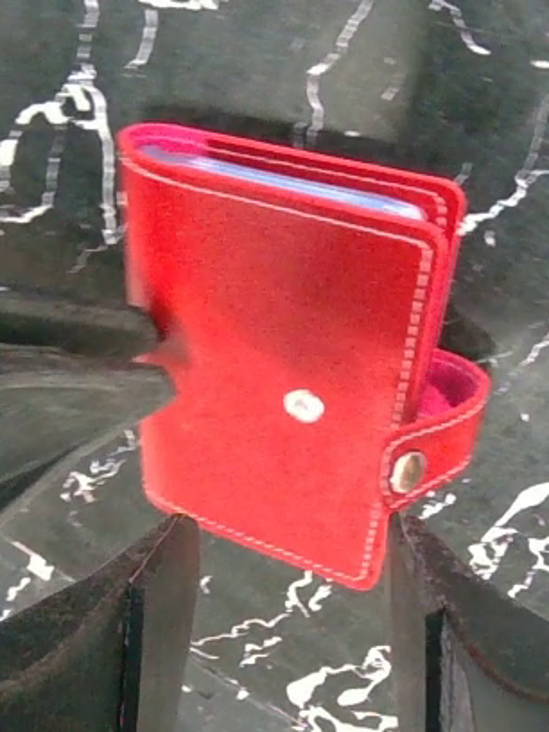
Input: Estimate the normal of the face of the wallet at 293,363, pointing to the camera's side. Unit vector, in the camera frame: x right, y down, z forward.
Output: x=-0.44, y=0.47, z=-0.76
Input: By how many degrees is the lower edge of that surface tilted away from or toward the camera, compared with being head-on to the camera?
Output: 31° away.
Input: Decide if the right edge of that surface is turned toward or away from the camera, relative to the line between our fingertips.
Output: Toward.
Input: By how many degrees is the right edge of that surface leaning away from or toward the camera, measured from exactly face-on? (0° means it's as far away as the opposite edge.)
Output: 29° toward.
